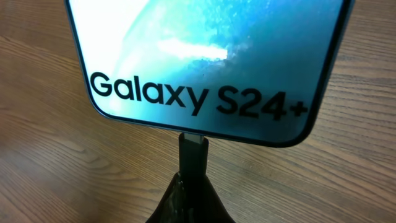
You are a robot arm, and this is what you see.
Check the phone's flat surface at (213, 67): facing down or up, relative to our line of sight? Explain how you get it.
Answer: Normal (right, down, forward): [-0.24, 0.38, -0.89]
Result: down
